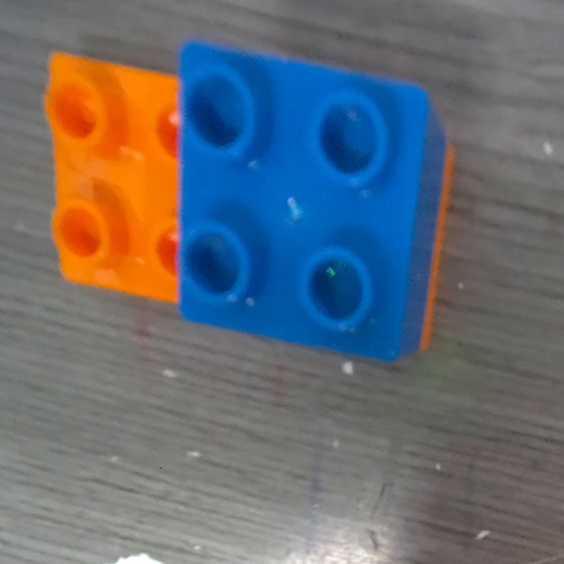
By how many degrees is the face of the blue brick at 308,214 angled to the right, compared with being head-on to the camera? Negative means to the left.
-21
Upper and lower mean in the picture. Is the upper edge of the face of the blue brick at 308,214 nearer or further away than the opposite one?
Further away
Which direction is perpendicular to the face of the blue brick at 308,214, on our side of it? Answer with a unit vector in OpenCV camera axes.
[-0.40, -0.07, -0.91]
